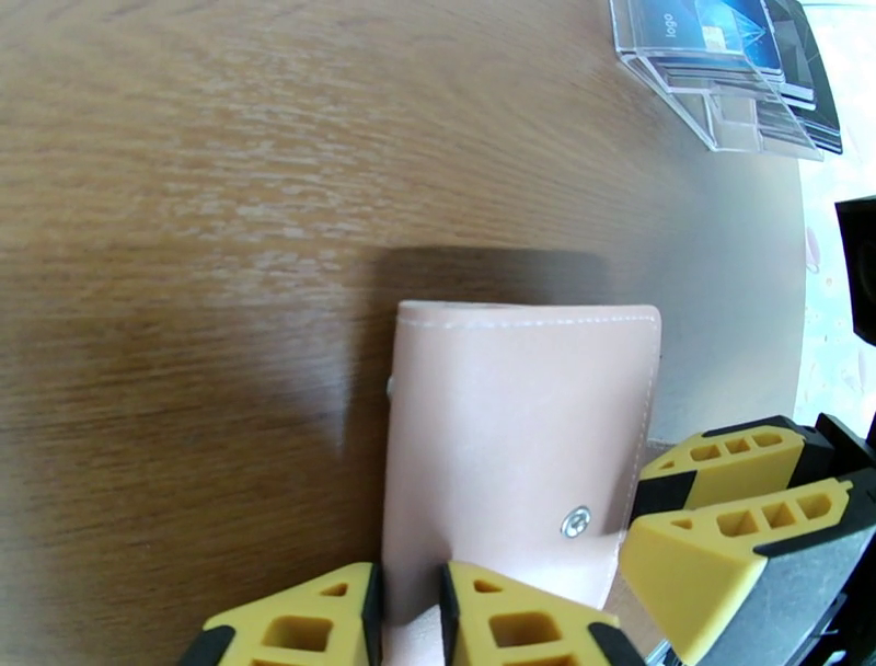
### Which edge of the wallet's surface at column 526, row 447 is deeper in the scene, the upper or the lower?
the lower edge

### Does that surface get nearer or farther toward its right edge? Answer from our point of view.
farther

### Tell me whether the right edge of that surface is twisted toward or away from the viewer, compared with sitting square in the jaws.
away from the viewer

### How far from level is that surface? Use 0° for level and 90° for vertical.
7 deg

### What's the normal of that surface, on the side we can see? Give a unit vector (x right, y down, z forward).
(0.49, 0.14, -0.86)

